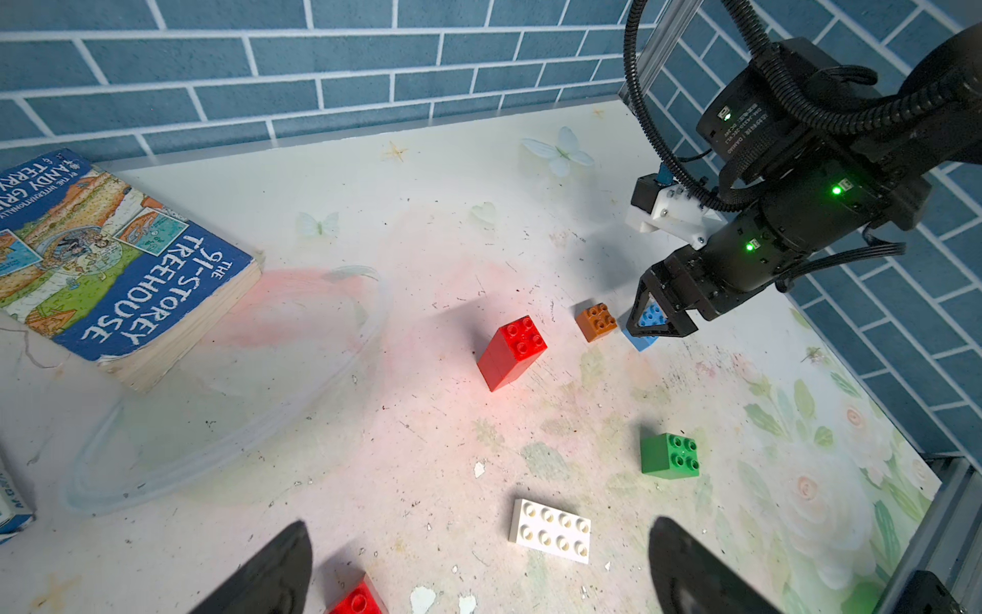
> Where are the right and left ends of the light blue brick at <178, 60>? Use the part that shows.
<247, 57> and <96, 64>
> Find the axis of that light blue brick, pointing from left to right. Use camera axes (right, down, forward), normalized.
[0.84, -0.31, 0.44]
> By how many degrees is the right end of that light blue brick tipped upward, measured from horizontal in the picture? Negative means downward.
3
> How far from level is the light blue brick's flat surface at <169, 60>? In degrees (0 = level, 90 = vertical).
89°
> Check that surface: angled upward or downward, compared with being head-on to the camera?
downward
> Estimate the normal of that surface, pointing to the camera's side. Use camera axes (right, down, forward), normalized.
[0.47, 0.83, -0.30]
